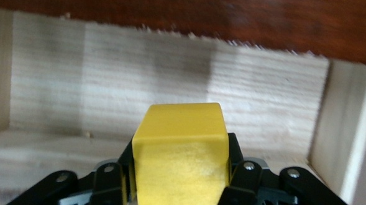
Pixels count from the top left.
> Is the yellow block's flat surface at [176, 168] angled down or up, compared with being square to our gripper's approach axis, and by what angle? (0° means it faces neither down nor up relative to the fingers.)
0 degrees
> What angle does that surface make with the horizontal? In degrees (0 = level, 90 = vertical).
2 degrees
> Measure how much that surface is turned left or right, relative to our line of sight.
3 degrees left
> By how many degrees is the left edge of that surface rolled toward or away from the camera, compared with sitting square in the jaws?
2 degrees toward
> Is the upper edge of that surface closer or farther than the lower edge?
closer
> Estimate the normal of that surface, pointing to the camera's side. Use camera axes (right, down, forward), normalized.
x=-0.02, y=0.30, z=-0.95
